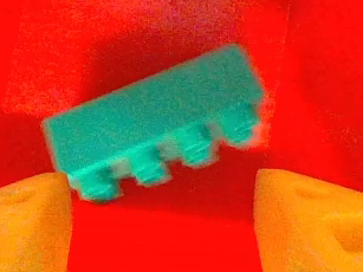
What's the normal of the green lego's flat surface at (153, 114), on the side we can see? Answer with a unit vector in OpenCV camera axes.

[-0.03, -0.27, -0.96]

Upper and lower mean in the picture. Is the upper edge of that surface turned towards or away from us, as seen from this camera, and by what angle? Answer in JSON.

{"direction": "away", "degrees": 19}

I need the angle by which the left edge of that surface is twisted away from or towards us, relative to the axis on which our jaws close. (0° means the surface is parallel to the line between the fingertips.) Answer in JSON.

{"direction": "away", "degrees": 4}

